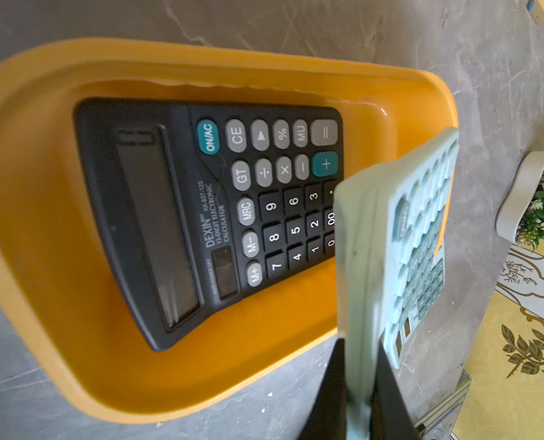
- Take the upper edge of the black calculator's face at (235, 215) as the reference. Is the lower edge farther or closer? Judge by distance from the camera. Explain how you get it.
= Normal (right, down, forward): (0.45, 0.29, -0.84)
Result: farther
